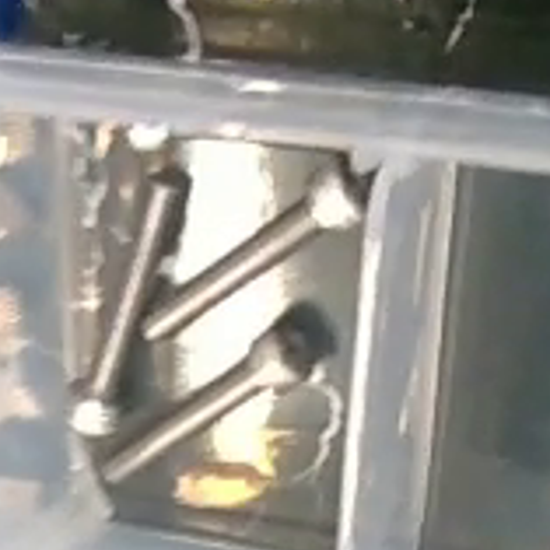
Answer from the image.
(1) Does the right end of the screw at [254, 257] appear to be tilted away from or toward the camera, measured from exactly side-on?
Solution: toward
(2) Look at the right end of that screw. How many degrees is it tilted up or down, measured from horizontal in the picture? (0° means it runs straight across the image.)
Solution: 36° up
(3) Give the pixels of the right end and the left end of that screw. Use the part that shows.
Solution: [368, 175] and [143, 336]
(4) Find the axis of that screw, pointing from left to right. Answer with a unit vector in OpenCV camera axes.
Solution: x=0.77, y=-0.51, z=-0.38
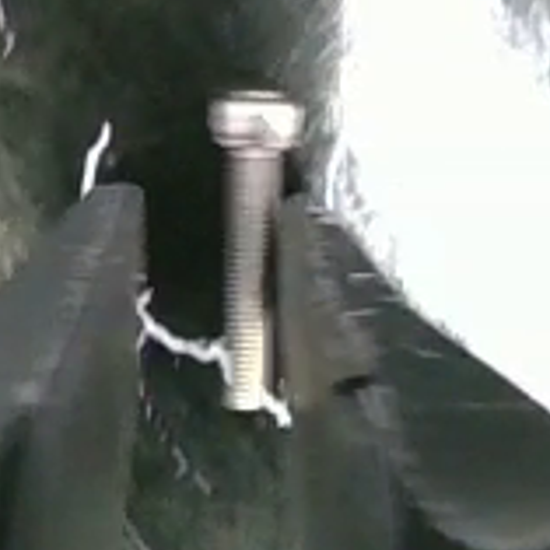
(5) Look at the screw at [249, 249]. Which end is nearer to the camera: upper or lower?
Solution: upper
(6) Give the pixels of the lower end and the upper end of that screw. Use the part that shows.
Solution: [241, 411] and [256, 92]
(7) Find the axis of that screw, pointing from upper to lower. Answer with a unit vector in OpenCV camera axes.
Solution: x=-0.05, y=0.94, z=0.34
